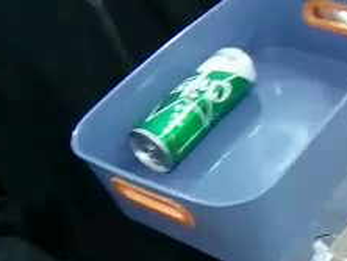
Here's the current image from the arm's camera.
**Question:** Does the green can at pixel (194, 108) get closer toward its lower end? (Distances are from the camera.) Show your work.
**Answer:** Ends: lower (142, 163); upper (248, 56)
Axis, upper to lower (right, down, forward): x=-0.64, y=0.67, z=-0.38
Result: yes

